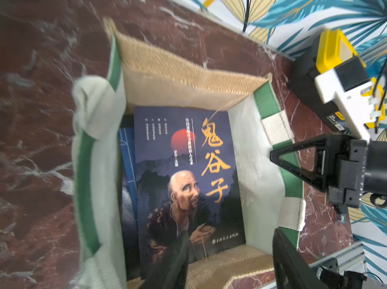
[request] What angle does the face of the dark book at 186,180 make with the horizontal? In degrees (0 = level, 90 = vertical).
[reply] 6 degrees
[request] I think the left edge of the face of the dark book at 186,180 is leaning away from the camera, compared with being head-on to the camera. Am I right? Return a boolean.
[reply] False
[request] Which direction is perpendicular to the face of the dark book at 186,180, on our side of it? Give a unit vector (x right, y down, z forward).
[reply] (0.20, -0.17, -0.97)
